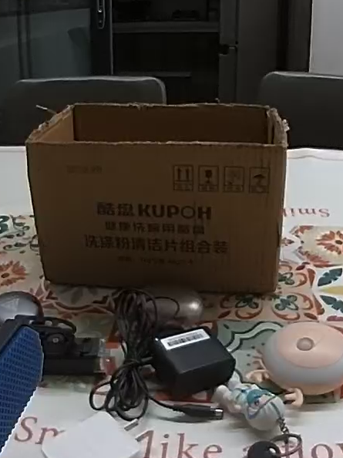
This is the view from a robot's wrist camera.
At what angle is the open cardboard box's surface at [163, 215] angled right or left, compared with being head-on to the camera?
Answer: 9° left.
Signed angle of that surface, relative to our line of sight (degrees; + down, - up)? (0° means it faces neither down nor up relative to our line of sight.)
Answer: 28
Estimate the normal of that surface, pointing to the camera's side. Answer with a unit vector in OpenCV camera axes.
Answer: x=-0.13, y=0.48, z=-0.87
